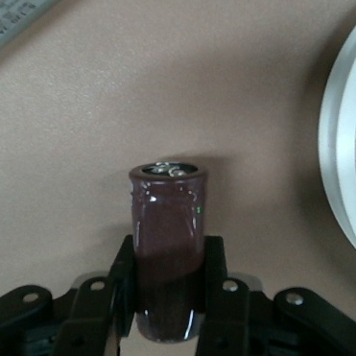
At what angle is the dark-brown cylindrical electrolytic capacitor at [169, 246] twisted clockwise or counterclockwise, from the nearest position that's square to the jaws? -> counterclockwise by 1°
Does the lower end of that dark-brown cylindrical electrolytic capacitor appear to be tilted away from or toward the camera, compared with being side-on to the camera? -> away from the camera
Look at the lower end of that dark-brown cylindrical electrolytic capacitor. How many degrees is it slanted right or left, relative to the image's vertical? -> right by 2°
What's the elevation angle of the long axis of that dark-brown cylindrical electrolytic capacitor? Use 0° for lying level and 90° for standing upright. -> 1°
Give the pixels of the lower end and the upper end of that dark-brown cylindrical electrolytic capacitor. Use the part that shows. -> [173, 342] and [165, 162]
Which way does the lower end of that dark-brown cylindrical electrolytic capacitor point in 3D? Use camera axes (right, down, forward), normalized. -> (0.04, 0.98, 0.22)
